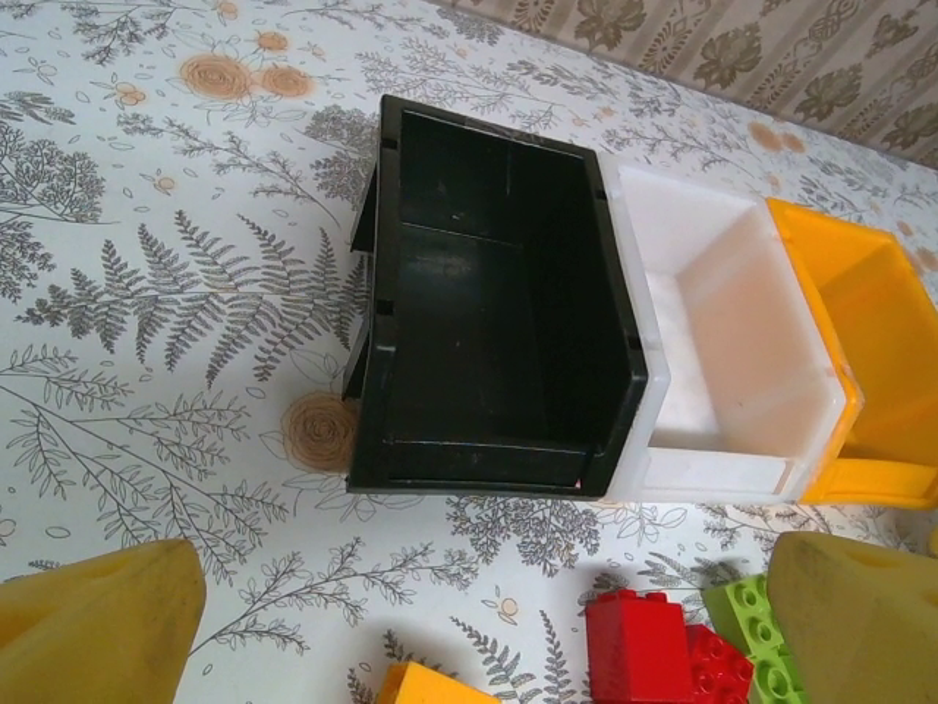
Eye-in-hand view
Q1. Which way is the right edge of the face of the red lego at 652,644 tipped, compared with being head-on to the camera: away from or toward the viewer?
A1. Away

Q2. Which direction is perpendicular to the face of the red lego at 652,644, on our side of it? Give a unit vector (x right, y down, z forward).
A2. x=0.31, y=-0.50, z=-0.81

